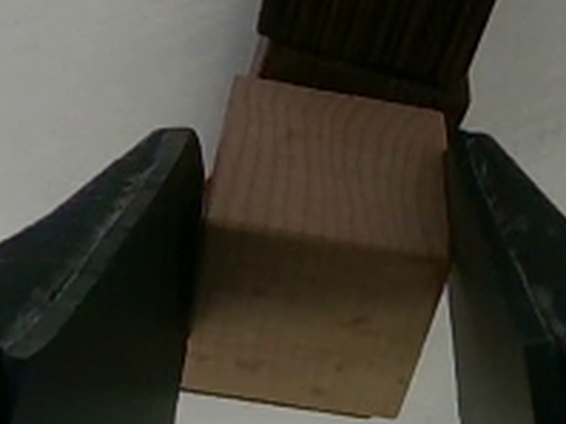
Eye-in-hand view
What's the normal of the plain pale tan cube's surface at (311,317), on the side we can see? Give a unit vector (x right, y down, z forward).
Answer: x=-0.06, y=0.63, z=-0.78
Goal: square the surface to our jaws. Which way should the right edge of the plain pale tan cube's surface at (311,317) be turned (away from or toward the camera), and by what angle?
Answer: Turn it 1 degree toward the camera.
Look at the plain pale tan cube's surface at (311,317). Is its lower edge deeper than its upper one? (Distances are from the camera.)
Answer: Yes.
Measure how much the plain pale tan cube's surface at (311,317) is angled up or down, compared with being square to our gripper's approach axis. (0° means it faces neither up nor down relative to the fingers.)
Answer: 21 degrees up.
